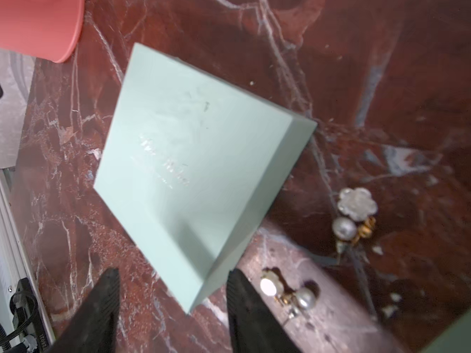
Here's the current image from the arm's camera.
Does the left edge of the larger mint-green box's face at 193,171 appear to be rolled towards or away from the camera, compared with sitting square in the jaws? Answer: Away from the camera
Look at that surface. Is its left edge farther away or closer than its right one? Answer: Farther away
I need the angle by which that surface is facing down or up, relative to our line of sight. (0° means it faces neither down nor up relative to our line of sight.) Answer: 6° down
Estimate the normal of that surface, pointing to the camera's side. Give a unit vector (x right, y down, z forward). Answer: [-0.45, 0.10, -0.89]
